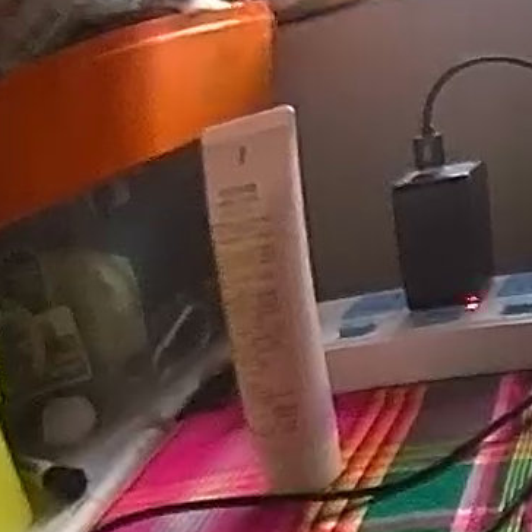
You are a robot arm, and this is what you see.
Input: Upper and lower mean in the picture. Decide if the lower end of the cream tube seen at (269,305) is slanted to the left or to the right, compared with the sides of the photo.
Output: Right.
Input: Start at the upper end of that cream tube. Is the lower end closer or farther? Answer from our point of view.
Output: Farther.
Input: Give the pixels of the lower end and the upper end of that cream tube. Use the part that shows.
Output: (310,492) and (245,116)
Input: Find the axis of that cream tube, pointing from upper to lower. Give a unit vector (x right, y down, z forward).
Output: [0.23, 0.97, 0.12]
